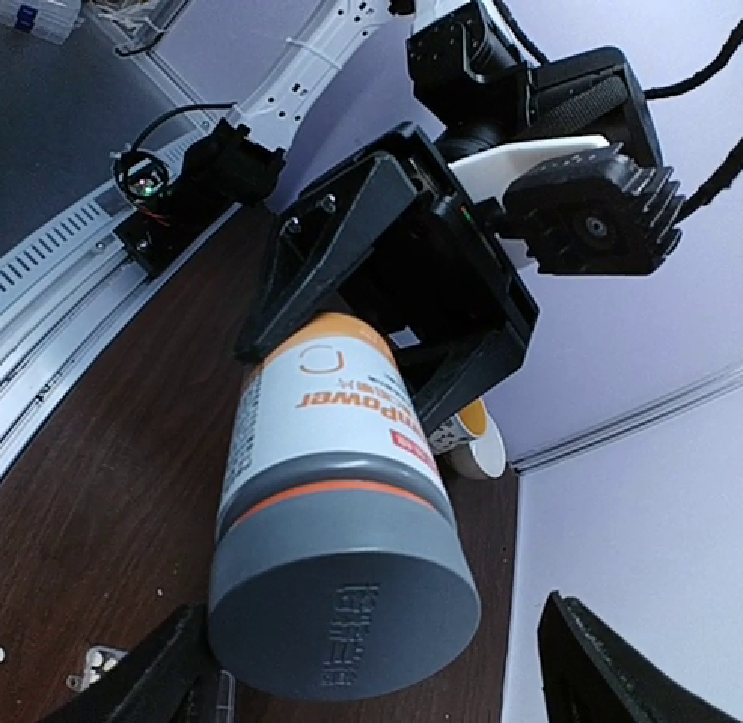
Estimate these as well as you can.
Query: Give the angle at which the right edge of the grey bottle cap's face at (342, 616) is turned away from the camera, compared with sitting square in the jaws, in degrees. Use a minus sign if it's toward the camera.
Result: 8
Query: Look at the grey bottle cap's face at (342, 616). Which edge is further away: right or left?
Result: the right edge
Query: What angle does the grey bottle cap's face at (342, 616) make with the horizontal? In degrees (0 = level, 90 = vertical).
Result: 65°
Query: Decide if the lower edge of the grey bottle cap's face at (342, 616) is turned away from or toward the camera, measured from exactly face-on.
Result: away from the camera
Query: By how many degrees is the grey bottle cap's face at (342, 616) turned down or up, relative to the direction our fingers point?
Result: down by 1°
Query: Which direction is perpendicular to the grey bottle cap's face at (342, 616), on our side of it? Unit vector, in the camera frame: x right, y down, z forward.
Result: [0.13, 0.41, -0.90]
